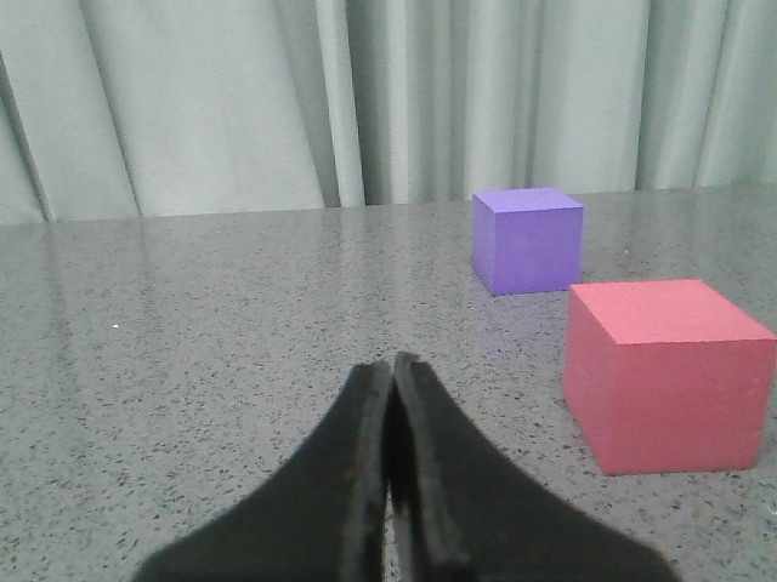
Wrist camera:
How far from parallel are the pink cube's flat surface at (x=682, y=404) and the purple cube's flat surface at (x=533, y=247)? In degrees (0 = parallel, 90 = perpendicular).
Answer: 6°
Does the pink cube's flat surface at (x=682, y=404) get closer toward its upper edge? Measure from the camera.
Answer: Yes
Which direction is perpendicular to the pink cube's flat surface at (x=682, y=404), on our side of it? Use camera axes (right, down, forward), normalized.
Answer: (-0.01, 0.38, -0.92)
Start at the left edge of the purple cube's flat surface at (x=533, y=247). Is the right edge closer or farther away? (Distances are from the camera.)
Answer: Farther away
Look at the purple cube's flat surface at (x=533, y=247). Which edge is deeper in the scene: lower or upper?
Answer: The lower edge
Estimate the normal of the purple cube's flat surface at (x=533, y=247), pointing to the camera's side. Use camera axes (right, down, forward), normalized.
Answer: (0.10, 0.39, -0.91)
